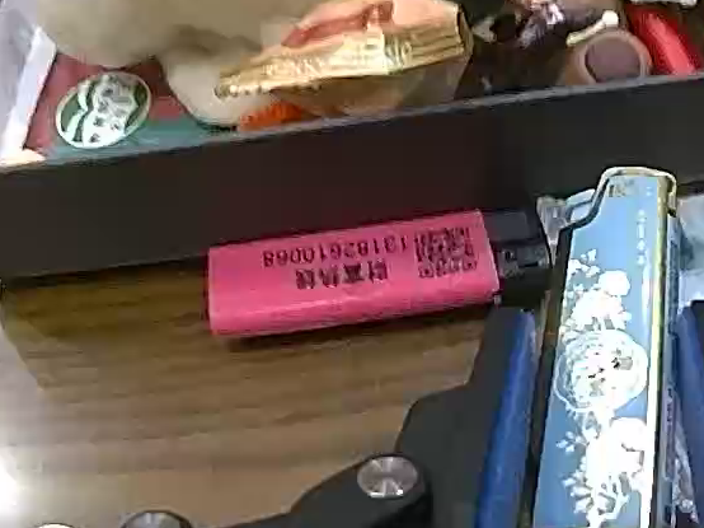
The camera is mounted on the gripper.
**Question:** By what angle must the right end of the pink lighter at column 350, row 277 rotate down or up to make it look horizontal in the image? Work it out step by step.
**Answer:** Ends: right column 494, row 249; left column 206, row 301
Result: Turn it 10° down.

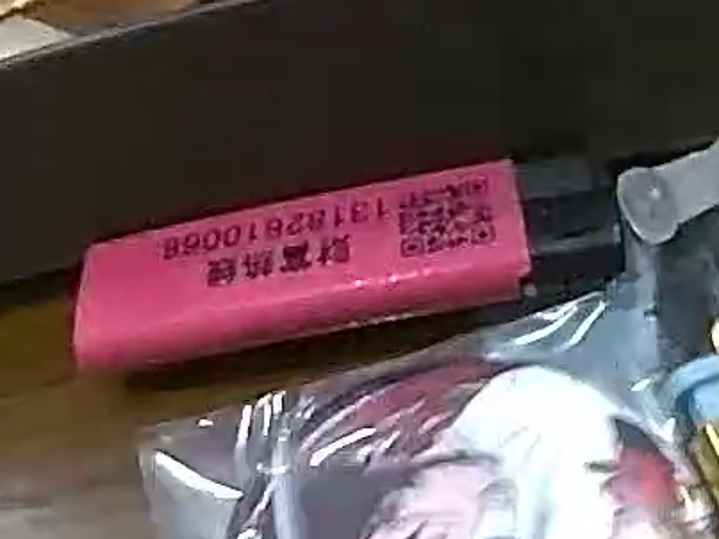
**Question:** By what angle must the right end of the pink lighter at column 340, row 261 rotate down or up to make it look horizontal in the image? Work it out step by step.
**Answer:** Ends: right column 617, row 213; left column 67, row 317
Result: Turn it 11° down.

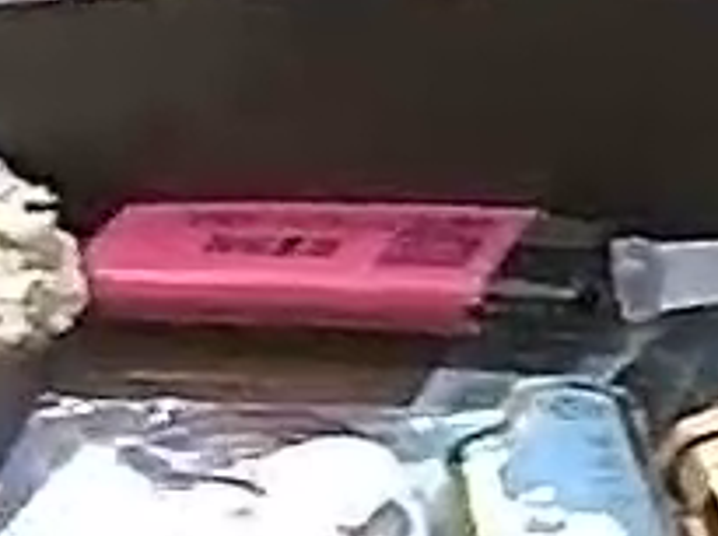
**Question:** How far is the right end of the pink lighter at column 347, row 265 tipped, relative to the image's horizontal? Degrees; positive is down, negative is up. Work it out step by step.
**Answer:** Ends: right column 610, row 278; left column 84, row 260
Result: 2

